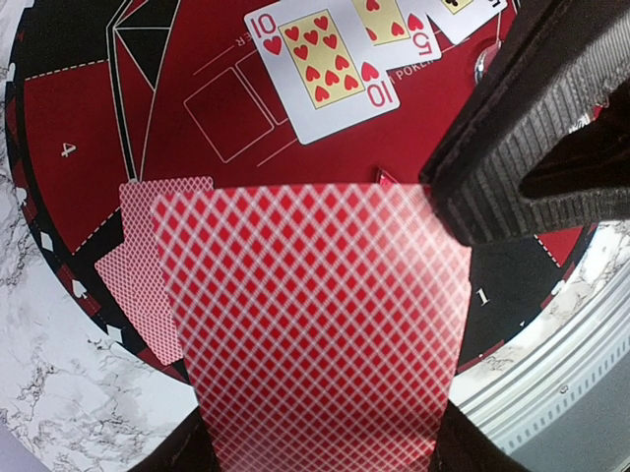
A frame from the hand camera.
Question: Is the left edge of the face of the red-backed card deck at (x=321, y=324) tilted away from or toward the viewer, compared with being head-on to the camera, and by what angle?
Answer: 1 degree toward the viewer.

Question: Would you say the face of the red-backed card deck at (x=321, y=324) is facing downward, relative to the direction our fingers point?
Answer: No.

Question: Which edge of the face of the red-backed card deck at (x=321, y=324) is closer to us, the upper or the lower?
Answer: The upper edge.

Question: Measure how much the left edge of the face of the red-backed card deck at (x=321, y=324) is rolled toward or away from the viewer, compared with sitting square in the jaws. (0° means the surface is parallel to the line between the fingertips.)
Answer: 1 degree toward the viewer.

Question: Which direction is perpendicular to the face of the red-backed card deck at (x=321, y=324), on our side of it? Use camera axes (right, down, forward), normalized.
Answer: [0.00, 0.25, -0.97]

